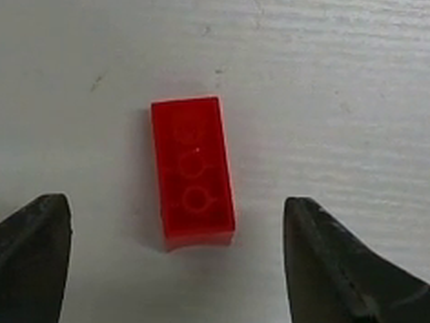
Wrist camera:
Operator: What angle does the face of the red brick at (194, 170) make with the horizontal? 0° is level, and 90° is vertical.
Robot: 18 degrees
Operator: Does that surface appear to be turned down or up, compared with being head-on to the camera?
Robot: up
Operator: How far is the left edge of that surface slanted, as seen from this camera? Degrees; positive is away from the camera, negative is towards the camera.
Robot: 1
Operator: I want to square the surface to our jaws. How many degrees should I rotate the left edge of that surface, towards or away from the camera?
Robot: 0 degrees
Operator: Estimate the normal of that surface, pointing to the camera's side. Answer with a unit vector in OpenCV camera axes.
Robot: [0.00, -0.24, -0.97]
